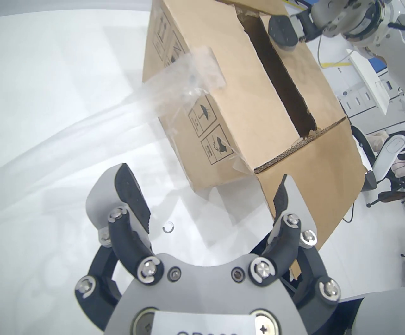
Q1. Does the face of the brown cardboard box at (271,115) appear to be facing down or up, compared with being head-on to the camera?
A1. up

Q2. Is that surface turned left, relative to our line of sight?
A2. no

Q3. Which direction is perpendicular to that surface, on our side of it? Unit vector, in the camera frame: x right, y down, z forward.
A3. x=0.40, y=-0.24, z=-0.88

